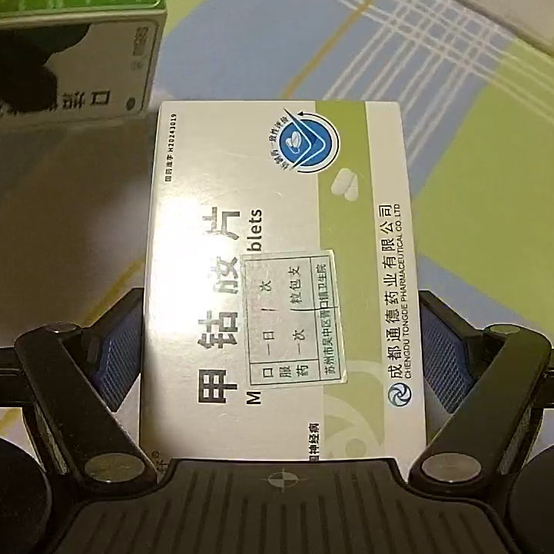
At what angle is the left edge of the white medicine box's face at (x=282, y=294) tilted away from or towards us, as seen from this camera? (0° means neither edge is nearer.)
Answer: 1 degree towards
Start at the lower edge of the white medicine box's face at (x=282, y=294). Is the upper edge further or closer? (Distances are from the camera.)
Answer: further
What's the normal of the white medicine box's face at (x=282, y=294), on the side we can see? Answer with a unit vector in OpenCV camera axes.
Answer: [0.01, -0.25, -0.97]
